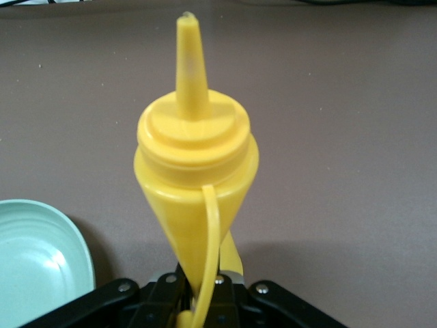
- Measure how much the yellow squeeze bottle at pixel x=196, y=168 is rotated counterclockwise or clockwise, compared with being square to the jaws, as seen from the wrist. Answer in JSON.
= {"direction": "CCW", "degrees": 2}
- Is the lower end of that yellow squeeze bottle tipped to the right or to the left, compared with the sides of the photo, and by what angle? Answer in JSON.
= {"direction": "right", "degrees": 4}
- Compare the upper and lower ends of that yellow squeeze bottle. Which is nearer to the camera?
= The upper end.
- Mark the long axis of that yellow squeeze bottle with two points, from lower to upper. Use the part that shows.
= x=206, y=325 and x=186, y=13
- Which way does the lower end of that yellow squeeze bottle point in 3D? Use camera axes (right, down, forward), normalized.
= (0.04, 0.97, 0.22)
